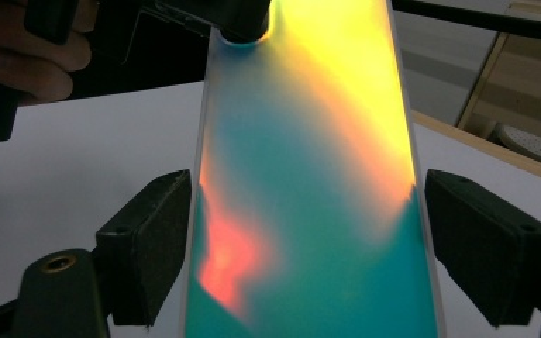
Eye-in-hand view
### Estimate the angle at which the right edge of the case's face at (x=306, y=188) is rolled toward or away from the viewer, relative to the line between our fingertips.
2 deg toward

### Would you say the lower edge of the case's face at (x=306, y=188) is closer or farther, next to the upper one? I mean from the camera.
closer

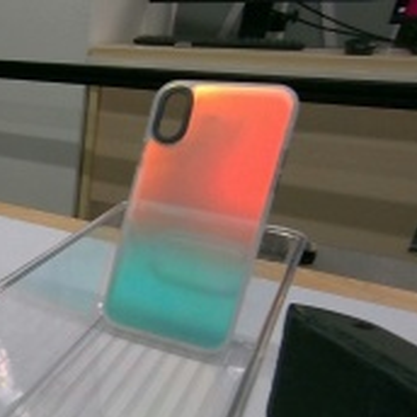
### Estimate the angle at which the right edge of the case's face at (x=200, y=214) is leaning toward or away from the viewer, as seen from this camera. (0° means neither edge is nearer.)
7 deg toward

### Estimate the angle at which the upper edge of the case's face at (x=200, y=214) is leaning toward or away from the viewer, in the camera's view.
6 deg away

